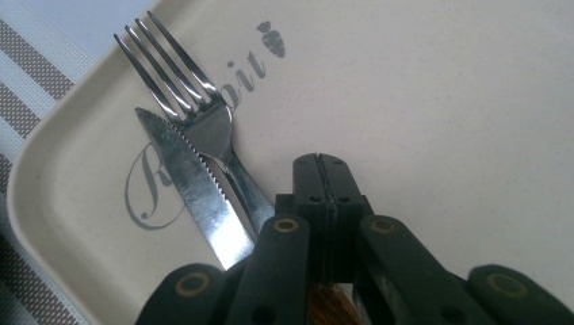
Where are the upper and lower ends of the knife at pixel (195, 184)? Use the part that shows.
(146, 103) and (241, 259)
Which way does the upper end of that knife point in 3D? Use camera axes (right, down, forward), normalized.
(-0.57, -0.79, 0.23)
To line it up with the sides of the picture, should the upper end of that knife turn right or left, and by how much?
Turn it 31 degrees right
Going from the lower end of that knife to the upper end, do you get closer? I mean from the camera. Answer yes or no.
No
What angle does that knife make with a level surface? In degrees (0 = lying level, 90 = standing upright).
0 degrees
